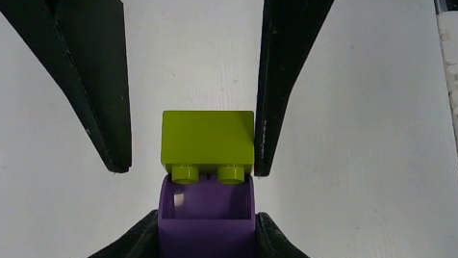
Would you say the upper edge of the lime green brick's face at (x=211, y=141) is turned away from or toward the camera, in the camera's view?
Away.

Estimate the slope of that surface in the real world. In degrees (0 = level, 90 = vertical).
6°.

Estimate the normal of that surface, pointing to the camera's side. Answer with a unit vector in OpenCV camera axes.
(0.03, -0.35, -0.94)

